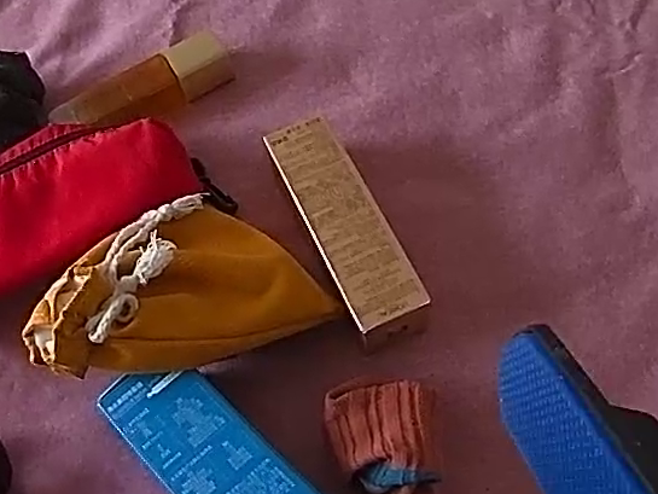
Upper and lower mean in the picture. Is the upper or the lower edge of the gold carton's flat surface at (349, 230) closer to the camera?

lower

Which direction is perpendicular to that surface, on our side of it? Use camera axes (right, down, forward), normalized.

x=-0.05, y=-0.46, z=-0.89

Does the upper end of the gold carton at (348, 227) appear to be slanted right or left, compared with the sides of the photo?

left

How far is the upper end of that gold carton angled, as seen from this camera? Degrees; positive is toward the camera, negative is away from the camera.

-27

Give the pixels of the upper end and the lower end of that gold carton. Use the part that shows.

(292, 121) and (402, 334)

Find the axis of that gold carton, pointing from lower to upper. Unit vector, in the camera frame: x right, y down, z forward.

x=-0.40, y=-0.81, z=0.44

